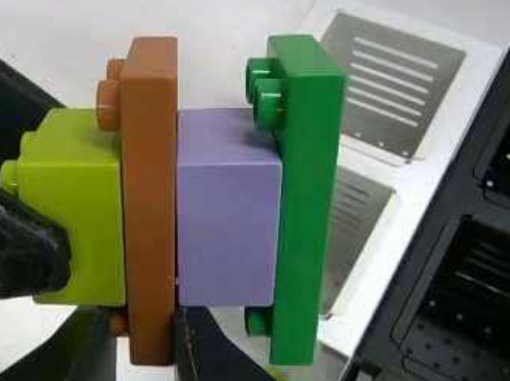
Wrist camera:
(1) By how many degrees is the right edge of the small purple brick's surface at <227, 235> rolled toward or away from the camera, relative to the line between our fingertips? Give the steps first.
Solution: Normal (right, down, forward): [0.08, 0.40, -0.91]
Line between the fingertips: [0.99, -0.01, 0.13]
Result: 3° toward the camera
